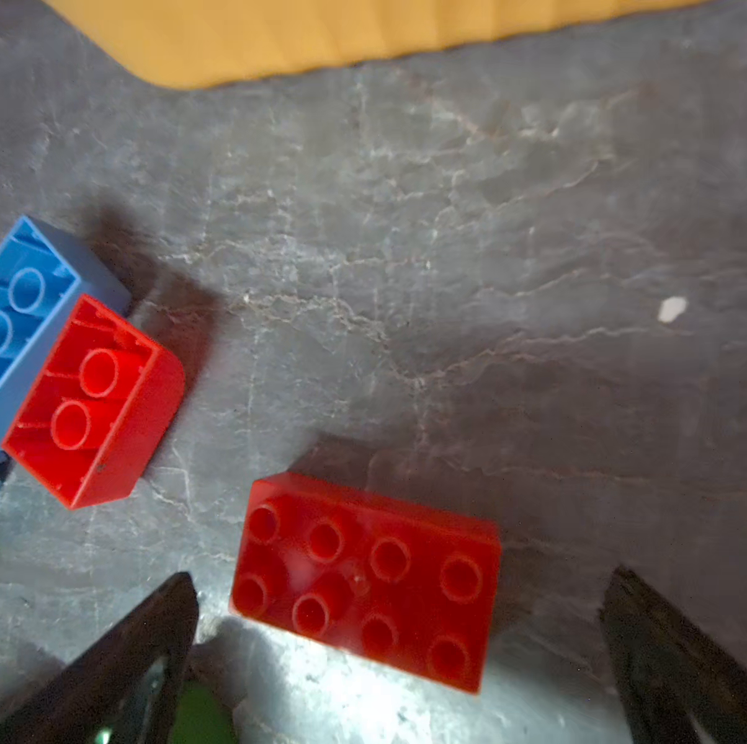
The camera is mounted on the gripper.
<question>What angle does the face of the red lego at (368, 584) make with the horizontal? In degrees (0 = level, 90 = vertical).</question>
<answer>3 deg.</answer>
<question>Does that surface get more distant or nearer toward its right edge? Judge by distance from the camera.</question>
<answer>Nearer.</answer>
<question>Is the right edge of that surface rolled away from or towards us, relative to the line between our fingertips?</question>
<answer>Towards.</answer>
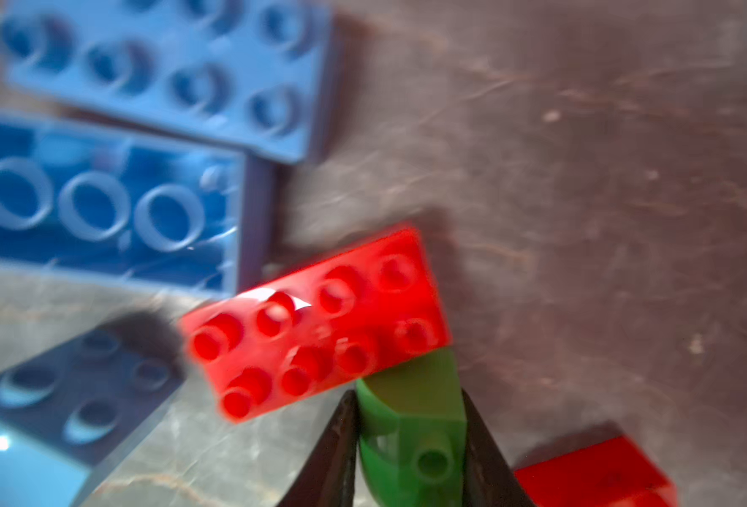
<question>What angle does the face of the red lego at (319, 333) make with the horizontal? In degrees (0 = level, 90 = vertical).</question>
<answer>2 deg.</answer>
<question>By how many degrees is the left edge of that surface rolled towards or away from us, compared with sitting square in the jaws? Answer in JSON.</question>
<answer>{"direction": "towards", "degrees": 4}</answer>
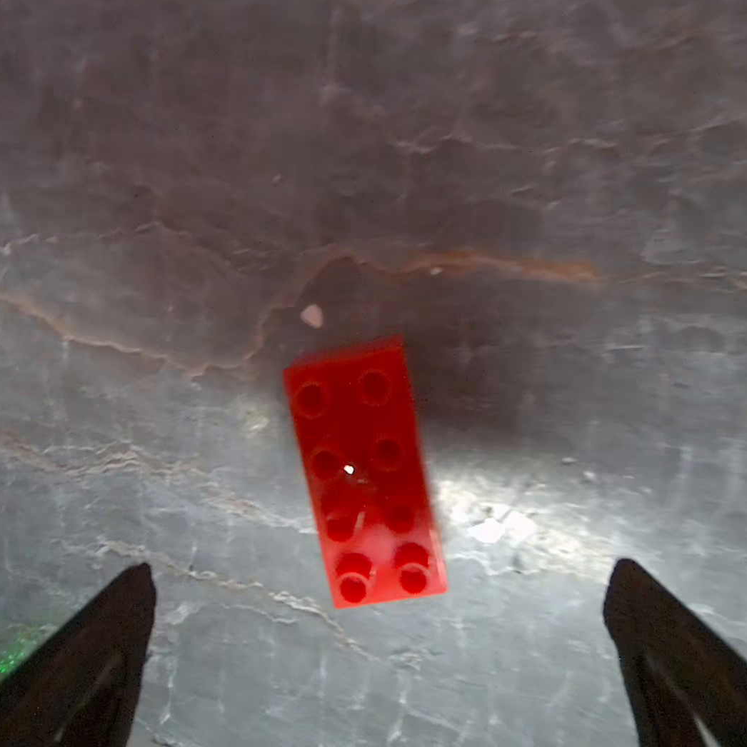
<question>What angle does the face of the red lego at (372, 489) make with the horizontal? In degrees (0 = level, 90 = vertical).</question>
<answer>2 deg.</answer>
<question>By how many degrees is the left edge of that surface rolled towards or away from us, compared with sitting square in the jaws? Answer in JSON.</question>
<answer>{"direction": "away", "degrees": 5}</answer>
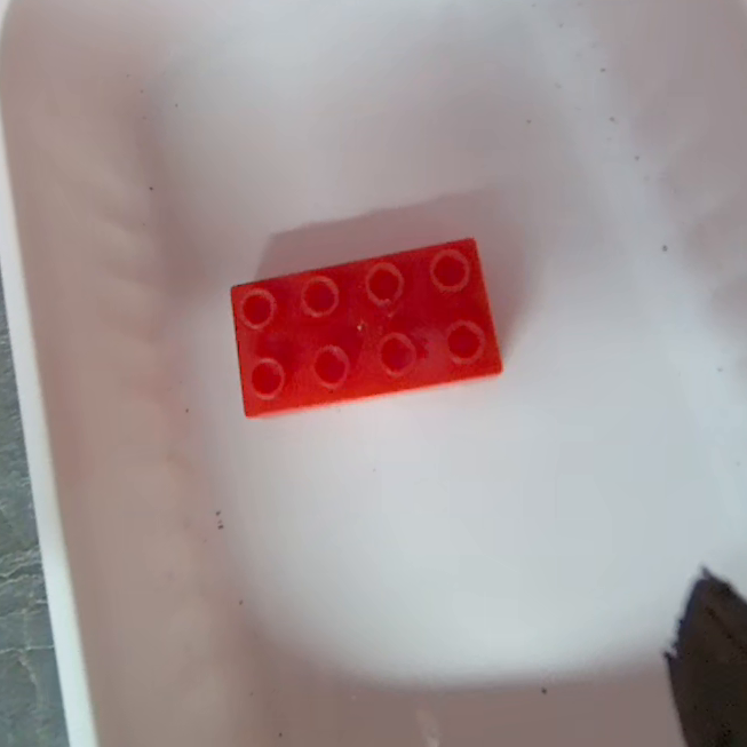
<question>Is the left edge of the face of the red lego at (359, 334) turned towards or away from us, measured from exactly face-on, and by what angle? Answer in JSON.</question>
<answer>{"direction": "away", "degrees": 5}</answer>
